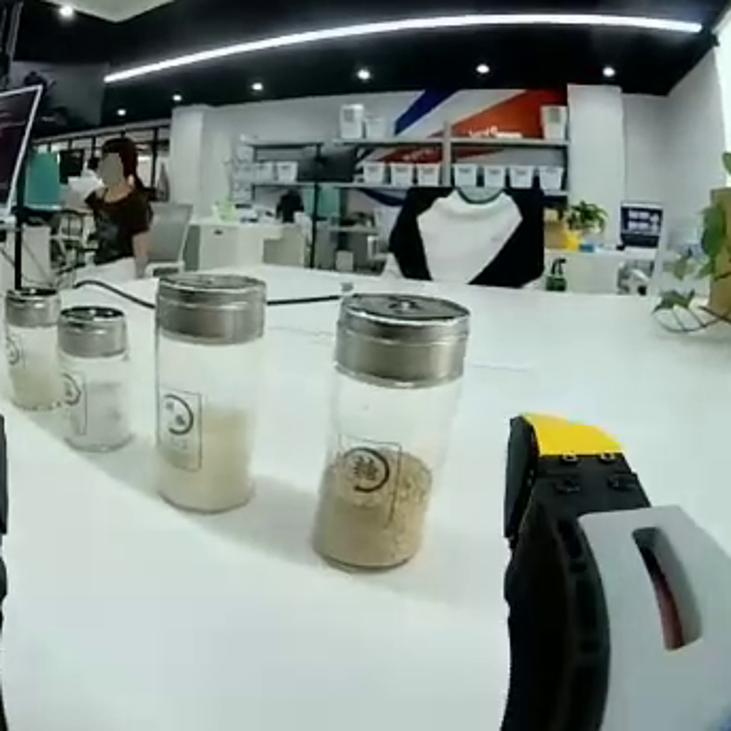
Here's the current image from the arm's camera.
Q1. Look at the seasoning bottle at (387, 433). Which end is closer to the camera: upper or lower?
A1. The upper end

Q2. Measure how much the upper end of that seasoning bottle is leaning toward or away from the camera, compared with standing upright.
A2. 0°

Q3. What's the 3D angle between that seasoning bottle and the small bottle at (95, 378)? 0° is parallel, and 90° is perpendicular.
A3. 4°

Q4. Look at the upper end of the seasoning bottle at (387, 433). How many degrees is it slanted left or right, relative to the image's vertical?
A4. 10° right

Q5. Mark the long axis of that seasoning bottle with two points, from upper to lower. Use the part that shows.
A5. (405, 295) and (359, 567)

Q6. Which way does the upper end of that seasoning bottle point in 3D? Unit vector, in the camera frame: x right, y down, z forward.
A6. [0.09, -0.94, -0.33]

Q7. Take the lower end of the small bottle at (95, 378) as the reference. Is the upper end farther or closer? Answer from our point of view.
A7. Closer

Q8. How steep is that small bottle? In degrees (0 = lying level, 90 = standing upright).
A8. 86°

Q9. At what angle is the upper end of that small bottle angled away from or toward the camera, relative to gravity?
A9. 3° away from the camera

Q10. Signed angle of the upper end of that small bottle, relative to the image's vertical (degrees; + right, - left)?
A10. -1

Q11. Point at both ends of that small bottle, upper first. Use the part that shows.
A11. (96, 306) and (97, 449)

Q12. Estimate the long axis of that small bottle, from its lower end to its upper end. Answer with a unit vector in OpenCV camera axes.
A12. [0.10, -0.96, -0.27]

